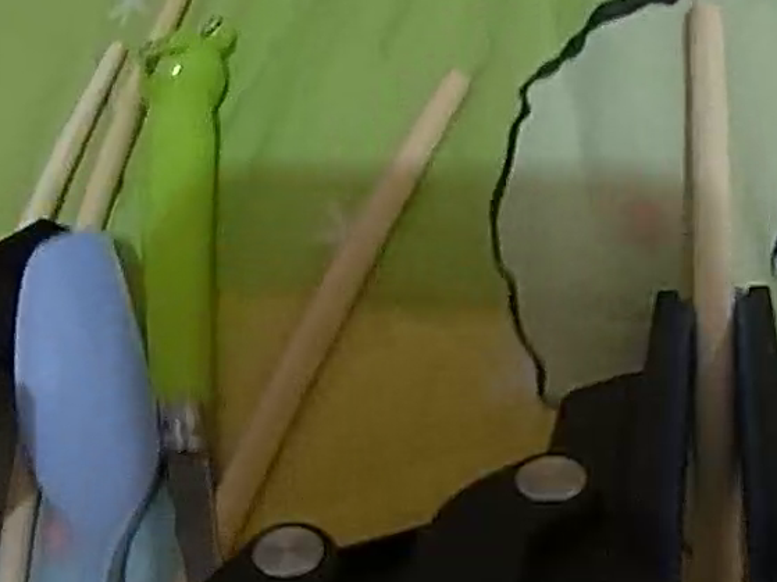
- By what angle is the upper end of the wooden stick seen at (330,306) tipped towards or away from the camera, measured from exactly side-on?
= 7 degrees away from the camera
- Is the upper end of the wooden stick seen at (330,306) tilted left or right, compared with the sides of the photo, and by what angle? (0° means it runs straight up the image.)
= 28 degrees right
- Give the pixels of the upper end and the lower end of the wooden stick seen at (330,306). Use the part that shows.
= (462,73) and (213,542)
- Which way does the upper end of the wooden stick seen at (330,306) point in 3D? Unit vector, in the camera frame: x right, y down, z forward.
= [0.47, -0.87, 0.16]
